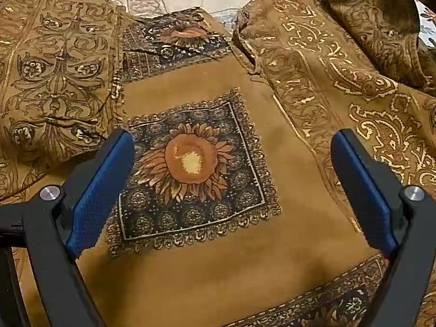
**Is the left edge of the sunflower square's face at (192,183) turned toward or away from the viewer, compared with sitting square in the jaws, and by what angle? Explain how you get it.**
Normal (right, down, forward): (0.05, -0.52, -0.85)
Line between the fingertips: (1.00, 0.01, -0.03)
Result: toward the viewer by 4 deg

